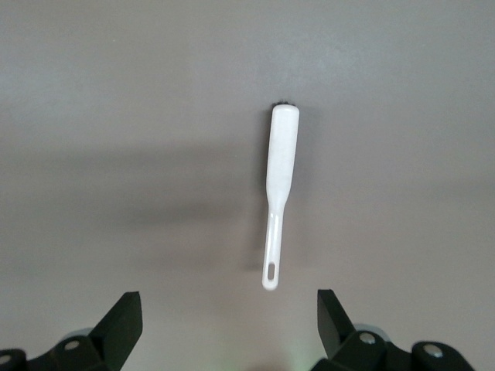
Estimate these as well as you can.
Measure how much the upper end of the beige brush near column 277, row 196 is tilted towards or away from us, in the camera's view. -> 17° towards us
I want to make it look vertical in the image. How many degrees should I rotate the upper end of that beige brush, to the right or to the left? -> Turn it 5° to the left
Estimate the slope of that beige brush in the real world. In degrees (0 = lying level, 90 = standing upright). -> 3°
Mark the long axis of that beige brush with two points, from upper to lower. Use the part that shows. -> column 285, row 104 and column 268, row 290
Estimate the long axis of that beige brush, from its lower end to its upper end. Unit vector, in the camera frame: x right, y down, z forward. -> [0.06, -0.97, -0.23]
